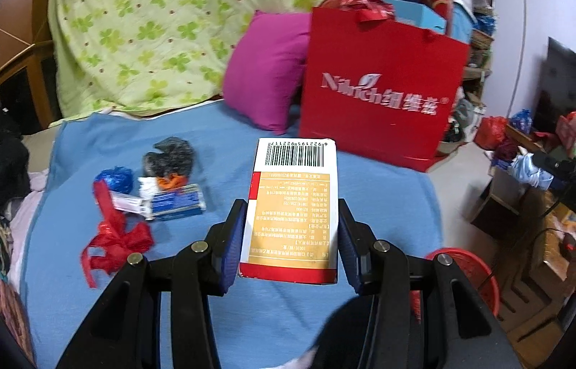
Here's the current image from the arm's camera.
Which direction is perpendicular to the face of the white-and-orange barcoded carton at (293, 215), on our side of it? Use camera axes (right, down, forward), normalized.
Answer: x=-0.05, y=-0.41, z=-0.91
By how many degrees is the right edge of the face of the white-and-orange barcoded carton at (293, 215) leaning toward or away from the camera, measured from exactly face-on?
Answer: toward by 2°
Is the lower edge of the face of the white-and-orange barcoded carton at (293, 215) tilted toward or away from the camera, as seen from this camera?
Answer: toward
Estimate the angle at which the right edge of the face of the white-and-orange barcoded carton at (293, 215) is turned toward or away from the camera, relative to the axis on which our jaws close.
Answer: toward by 4°
